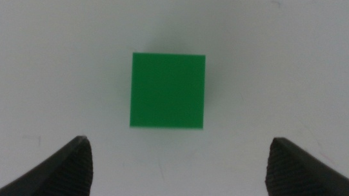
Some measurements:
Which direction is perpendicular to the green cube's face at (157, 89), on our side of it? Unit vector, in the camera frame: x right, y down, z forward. (0.21, 0.13, -0.97)
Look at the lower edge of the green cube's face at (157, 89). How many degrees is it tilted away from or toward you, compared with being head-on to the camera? 6° away
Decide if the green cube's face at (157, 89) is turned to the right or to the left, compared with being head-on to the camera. right
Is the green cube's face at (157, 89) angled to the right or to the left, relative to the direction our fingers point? right
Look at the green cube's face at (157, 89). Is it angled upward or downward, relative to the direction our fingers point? up
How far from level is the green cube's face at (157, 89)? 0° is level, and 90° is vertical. 9°
